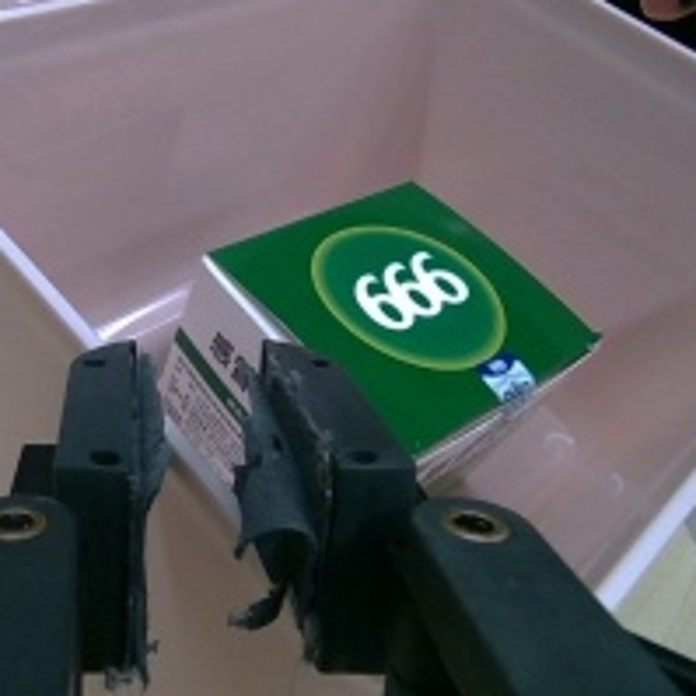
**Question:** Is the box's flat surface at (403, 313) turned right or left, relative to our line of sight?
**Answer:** Right.

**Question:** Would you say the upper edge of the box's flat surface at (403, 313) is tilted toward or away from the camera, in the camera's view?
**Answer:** Away.

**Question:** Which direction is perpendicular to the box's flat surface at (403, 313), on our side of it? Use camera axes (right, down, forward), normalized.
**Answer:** x=0.35, y=-0.60, z=-0.72

